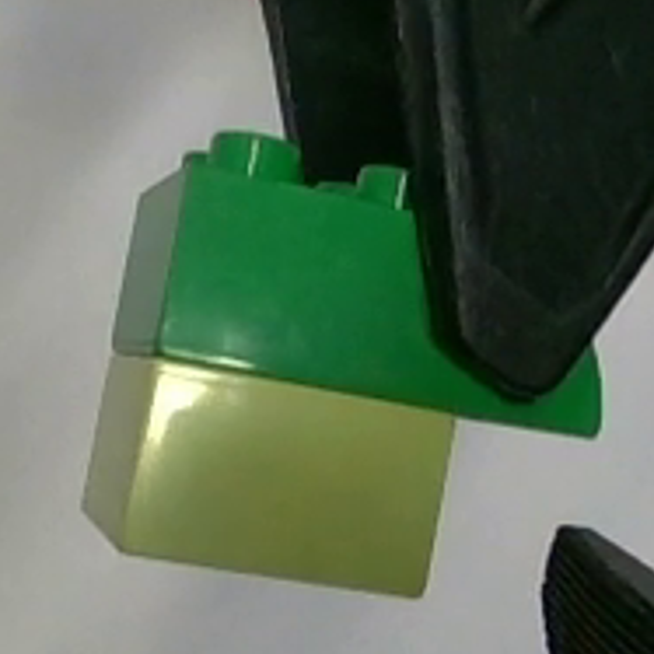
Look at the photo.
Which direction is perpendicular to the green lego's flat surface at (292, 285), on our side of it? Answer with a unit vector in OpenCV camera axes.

(0.30, -0.20, -0.93)

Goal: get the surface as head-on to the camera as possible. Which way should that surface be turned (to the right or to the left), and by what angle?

Turn it left by 16°

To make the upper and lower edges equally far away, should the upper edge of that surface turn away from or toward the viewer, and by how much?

Turn it toward the viewer by 14°

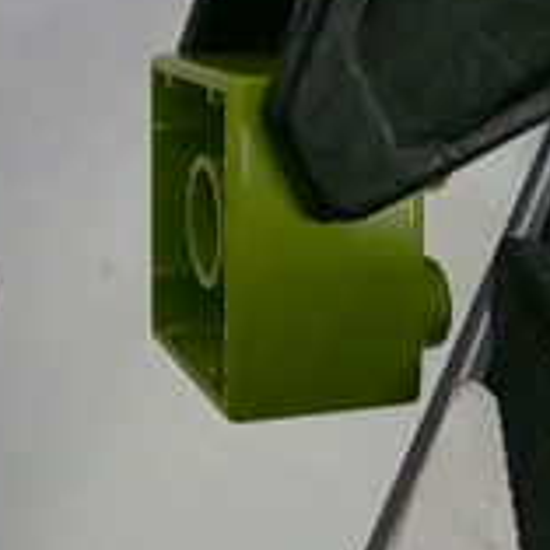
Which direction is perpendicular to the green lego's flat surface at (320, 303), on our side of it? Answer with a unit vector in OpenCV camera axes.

(0.25, 0.26, -0.93)

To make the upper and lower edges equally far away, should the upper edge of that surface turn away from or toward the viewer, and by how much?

Turn it away from the viewer by 17°

